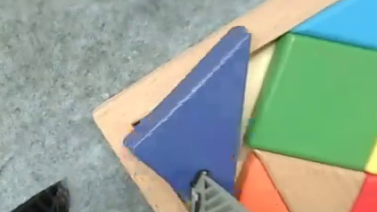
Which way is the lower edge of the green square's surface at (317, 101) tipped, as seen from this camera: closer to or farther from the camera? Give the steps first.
Normal (right, down, forward): [0.14, 0.21, -0.97]
Result: farther from the camera
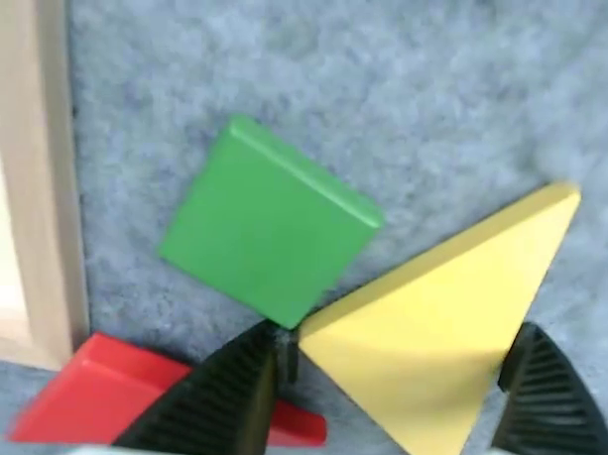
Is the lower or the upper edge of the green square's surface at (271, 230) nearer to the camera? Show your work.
Normal (right, down, forward): [-0.13, 0.50, -0.86]
Result: the upper edge
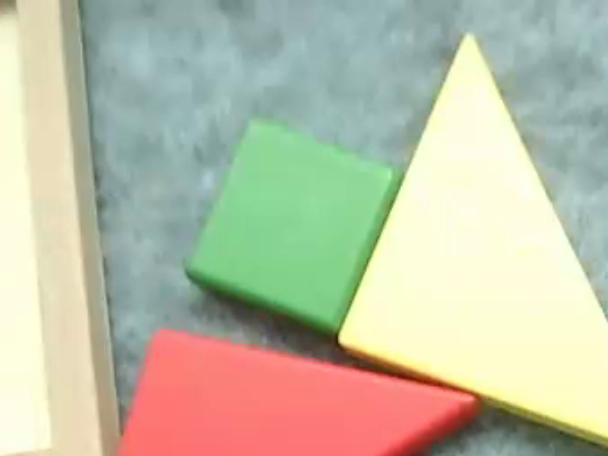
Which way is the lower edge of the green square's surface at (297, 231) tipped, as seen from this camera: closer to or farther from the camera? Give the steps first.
Normal (right, down, forward): [-0.25, -0.33, -0.91]
Result: closer to the camera
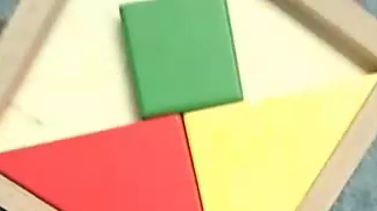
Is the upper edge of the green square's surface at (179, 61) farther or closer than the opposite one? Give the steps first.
Normal (right, down, forward): [-0.03, -0.19, -0.98]
Result: farther
